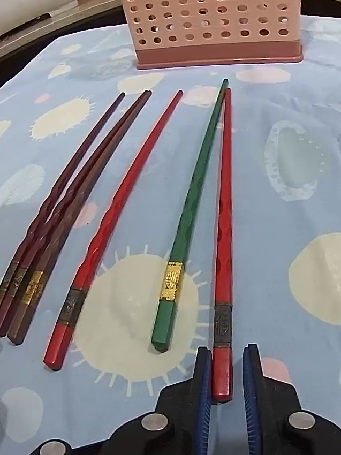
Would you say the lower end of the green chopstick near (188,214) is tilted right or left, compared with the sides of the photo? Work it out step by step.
Ends: lower (157,351); upper (226,80)
Result: Left
